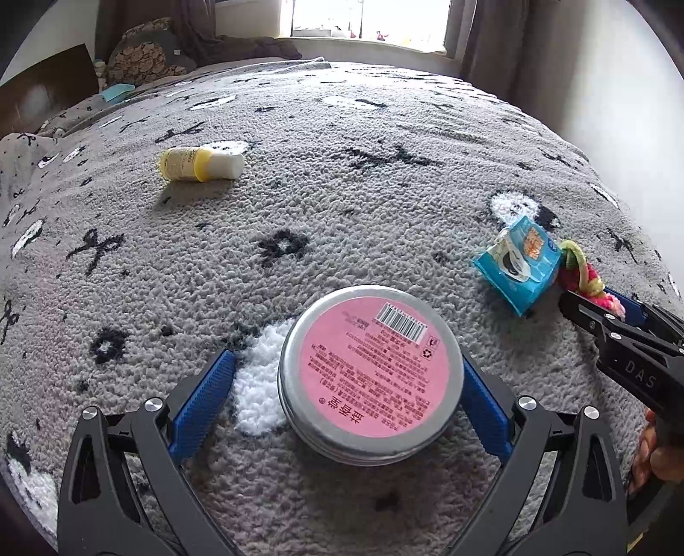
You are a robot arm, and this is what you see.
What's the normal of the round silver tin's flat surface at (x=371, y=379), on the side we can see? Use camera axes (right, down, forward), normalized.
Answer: [0.08, -0.58, -0.81]
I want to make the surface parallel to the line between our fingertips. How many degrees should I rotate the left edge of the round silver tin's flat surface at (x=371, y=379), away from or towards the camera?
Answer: Turn it away from the camera by 4°
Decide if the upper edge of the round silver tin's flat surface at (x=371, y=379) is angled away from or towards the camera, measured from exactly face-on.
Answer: Away
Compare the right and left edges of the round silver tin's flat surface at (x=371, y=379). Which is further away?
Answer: Right
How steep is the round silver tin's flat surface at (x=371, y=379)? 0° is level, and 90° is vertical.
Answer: 2°
